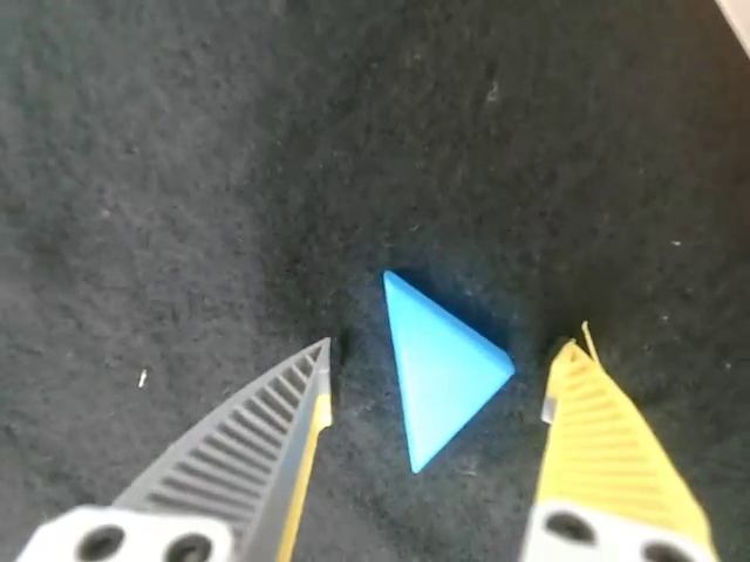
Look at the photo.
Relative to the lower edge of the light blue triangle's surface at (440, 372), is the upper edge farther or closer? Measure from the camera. Closer
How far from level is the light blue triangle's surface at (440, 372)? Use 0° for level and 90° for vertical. 8 deg
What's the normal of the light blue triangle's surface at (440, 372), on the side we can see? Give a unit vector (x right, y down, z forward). (-0.05, 0.26, -0.96)
